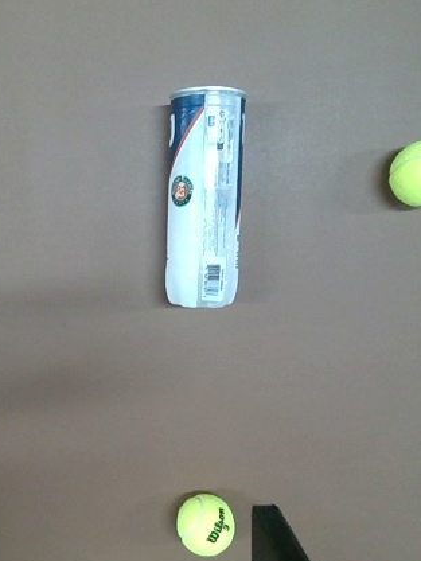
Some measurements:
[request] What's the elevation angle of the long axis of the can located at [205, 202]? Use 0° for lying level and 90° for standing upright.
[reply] 1 degree
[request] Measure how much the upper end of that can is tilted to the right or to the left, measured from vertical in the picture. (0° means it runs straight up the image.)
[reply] Right by 3 degrees
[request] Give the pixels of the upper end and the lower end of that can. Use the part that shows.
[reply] [211, 86] and [199, 308]
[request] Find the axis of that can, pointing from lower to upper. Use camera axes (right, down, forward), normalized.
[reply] (0.05, -0.99, -0.13)
